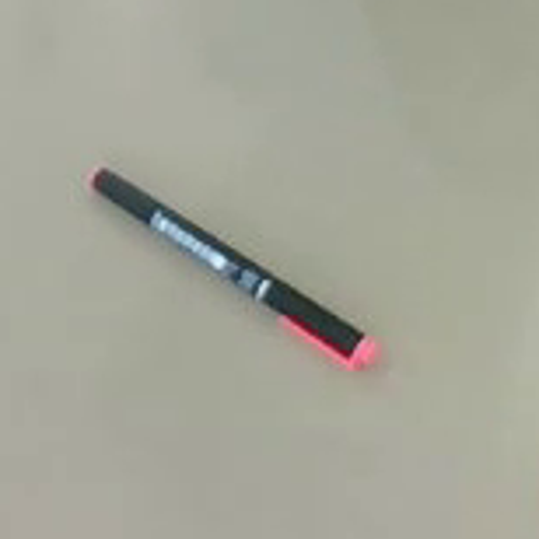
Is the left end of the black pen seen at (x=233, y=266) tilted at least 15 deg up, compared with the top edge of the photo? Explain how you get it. Ends: left (x=95, y=172); right (x=372, y=360)
Result: yep
